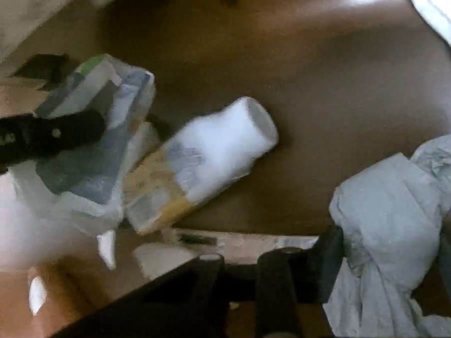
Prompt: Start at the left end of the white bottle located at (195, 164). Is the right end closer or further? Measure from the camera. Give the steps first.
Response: Ends: right (270, 115); left (124, 216)
Axis, left to right (right, down, forward): (0.79, -0.50, -0.35)
Result: Closer.

